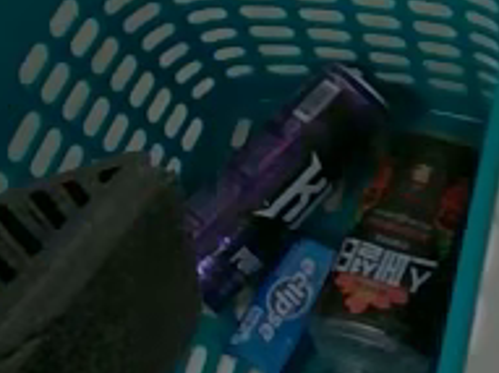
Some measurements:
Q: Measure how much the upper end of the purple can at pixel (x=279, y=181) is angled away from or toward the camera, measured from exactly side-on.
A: 0°
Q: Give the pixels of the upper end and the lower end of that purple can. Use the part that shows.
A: (x=365, y=78) and (x=187, y=290)
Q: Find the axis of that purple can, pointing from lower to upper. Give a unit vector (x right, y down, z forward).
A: x=0.62, y=-0.78, z=-0.01
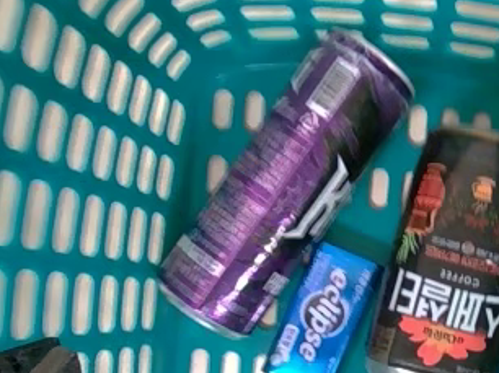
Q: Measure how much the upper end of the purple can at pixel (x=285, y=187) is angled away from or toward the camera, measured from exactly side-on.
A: 0°
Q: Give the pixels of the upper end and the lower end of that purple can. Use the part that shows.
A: (x=378, y=50) and (x=195, y=320)
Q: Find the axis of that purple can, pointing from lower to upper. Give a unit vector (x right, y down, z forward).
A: x=0.56, y=-0.83, z=-0.02
